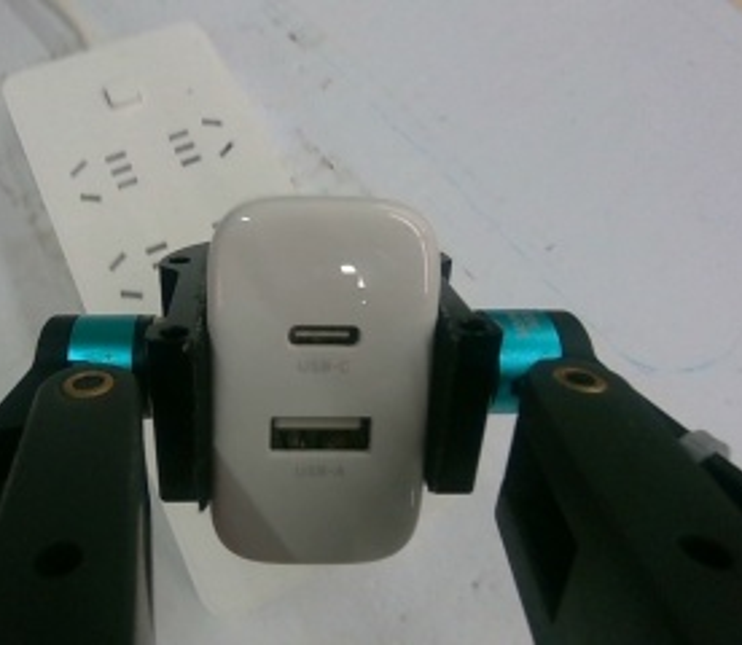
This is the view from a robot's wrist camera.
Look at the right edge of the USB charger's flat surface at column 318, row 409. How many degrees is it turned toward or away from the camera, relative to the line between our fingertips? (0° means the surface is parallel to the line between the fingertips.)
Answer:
1° toward
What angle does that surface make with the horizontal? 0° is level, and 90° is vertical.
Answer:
31°
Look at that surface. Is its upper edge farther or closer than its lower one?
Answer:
Closer
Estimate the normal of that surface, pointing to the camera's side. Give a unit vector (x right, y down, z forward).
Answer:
[0.18, 0.18, -0.97]
